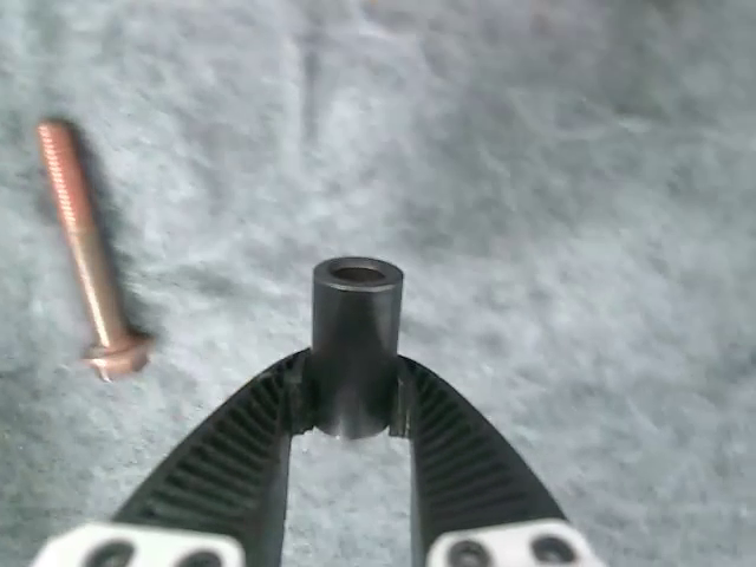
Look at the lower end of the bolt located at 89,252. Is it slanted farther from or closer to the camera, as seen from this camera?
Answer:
Farther.
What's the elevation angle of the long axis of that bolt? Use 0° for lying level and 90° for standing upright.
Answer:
2°.
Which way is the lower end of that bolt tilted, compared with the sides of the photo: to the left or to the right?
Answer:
Right.
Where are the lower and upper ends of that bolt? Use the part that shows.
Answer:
126,374 and 51,120
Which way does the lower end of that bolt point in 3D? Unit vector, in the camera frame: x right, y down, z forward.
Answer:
[0.08, 0.92, 0.38]
